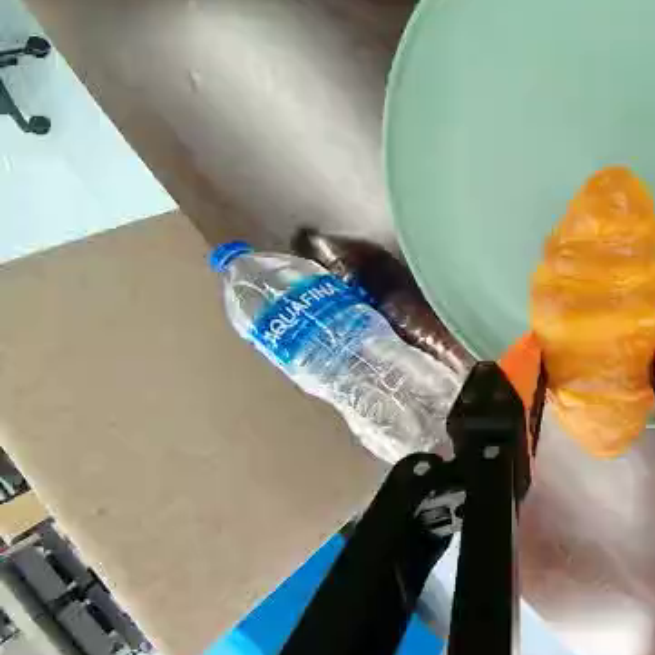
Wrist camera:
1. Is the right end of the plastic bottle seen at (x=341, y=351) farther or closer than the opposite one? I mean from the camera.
closer
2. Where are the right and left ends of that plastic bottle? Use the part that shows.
(x=447, y=442) and (x=220, y=245)
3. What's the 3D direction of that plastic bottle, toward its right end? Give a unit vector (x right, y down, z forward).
[0.65, 0.66, -0.38]
